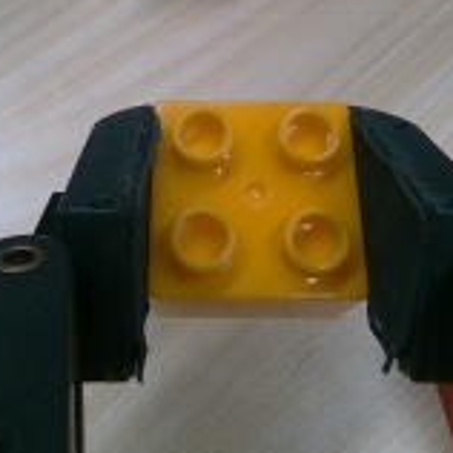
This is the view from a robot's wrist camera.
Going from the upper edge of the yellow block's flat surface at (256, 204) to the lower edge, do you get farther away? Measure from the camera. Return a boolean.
false
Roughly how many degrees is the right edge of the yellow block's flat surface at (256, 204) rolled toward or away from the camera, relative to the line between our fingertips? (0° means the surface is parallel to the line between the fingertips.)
away from the camera by 2 degrees
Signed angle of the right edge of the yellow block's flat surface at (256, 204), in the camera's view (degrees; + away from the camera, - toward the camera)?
7
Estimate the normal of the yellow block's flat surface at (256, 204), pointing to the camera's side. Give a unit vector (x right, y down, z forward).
[0.07, -0.34, -0.94]
